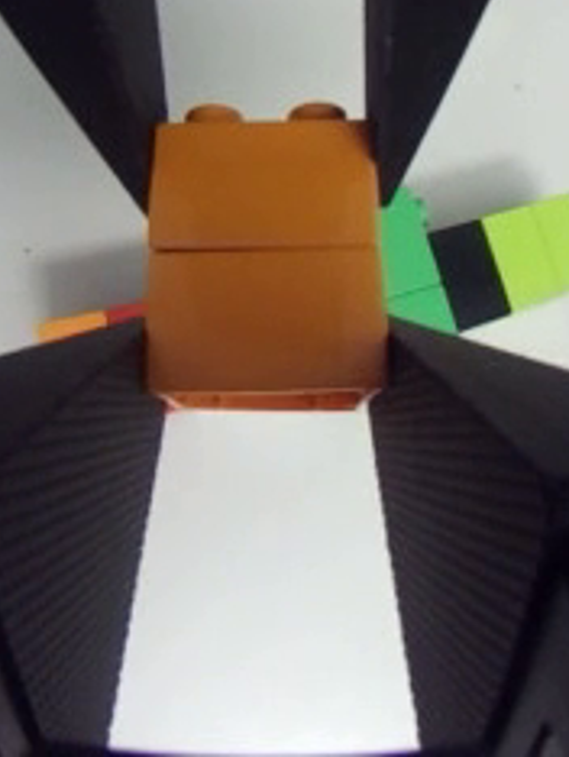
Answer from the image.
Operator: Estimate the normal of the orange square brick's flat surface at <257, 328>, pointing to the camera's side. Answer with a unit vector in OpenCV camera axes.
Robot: x=0.00, y=-0.05, z=-1.00
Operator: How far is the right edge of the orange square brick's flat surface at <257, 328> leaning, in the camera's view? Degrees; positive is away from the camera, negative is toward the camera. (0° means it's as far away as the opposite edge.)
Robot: -2
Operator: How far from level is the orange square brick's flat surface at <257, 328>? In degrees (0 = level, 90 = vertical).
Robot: 10°
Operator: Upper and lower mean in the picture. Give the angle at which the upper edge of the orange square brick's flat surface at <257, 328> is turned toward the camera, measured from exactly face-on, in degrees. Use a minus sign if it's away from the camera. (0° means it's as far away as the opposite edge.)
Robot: -7
